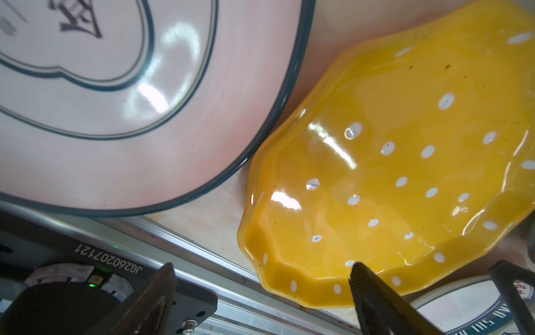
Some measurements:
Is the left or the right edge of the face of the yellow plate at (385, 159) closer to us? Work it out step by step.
Normal (right, down, forward): [0.12, 0.50, -0.86]
Result: Left

